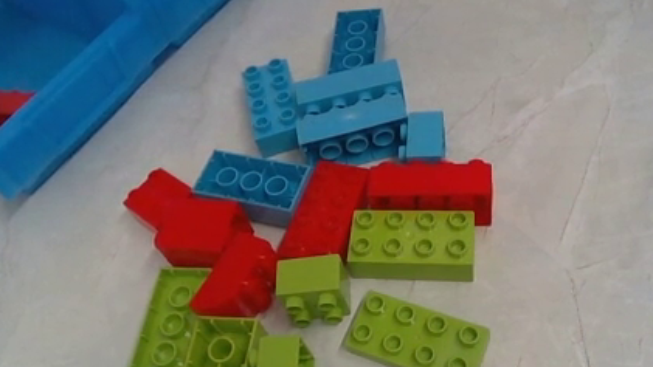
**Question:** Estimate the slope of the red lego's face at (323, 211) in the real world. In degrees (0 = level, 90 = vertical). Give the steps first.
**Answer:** Normal (right, down, forward): x=-0.20, y=-0.58, z=-0.79
Up: x=-0.20, y=-0.58, z=-0.79
Result: 1°

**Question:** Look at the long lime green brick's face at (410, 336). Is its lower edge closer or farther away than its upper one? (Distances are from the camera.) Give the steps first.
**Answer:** Normal (right, down, forward): x=-0.20, y=-0.57, z=-0.80
Result: Closer

